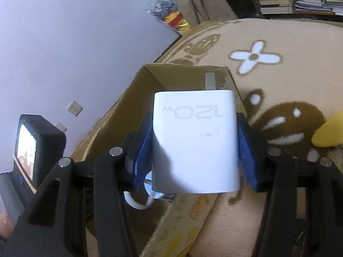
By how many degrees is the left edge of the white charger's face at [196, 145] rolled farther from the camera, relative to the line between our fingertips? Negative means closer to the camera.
1
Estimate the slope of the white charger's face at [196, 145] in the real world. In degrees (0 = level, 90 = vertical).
33 degrees
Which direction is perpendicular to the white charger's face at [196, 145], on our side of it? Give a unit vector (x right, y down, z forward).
(-0.14, -0.13, -0.98)
